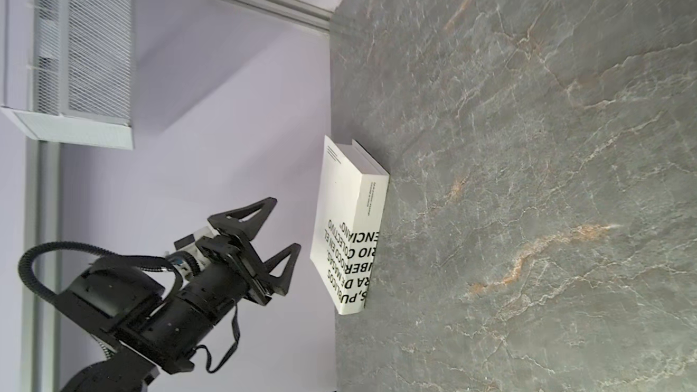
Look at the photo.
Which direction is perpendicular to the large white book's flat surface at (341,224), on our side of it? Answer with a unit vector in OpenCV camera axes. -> [-0.93, 0.01, -0.36]
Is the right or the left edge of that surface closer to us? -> right
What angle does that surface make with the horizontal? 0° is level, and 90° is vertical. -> 2°
